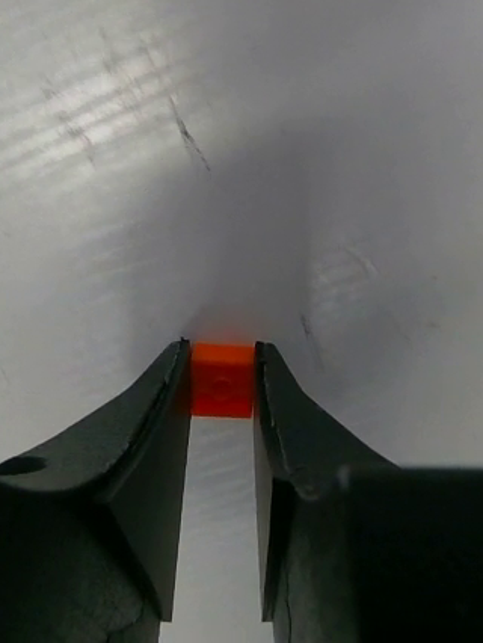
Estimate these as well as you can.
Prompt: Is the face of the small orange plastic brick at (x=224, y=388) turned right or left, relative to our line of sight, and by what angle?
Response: Right by 3 degrees.

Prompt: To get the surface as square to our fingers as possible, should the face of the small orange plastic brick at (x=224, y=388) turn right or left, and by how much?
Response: Turn it left by 6 degrees.

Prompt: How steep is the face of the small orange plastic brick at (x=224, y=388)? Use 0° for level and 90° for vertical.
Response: 4 degrees.

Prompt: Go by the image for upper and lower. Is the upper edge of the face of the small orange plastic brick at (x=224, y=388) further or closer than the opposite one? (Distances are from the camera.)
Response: Closer.

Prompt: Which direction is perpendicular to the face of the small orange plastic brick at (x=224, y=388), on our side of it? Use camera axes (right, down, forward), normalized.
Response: [0.07, 0.39, -0.92]

